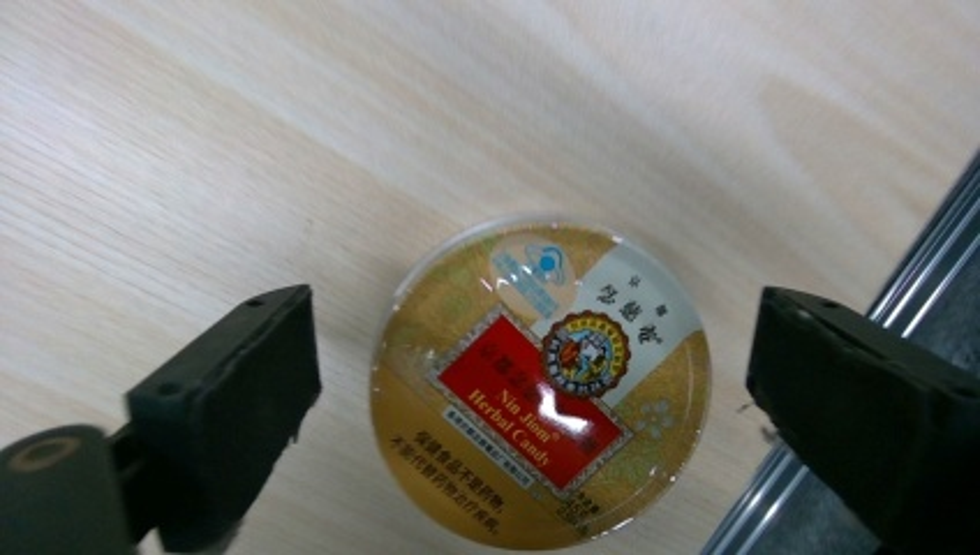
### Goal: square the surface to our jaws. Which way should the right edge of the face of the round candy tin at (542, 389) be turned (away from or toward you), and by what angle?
turn it toward me by 5°

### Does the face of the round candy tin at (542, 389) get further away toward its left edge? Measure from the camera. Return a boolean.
false

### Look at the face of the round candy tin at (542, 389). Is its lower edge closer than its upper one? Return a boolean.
false

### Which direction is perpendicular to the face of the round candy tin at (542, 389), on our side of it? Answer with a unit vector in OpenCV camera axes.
(0.09, 0.16, -0.98)

